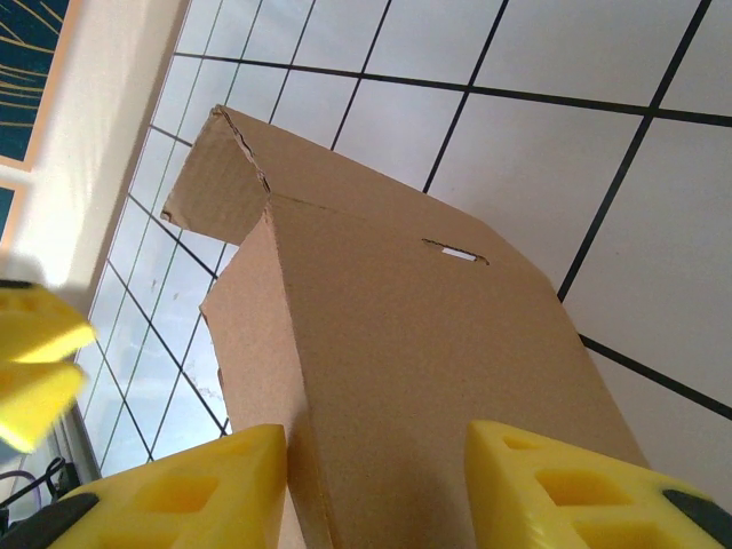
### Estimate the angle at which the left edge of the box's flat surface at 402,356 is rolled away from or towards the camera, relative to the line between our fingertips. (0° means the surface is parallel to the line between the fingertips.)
Towards the camera by 39°.

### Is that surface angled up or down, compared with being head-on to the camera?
Up.

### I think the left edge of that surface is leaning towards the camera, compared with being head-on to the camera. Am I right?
Yes.

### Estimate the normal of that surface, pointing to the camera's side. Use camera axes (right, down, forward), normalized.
[0.62, -0.52, -0.59]

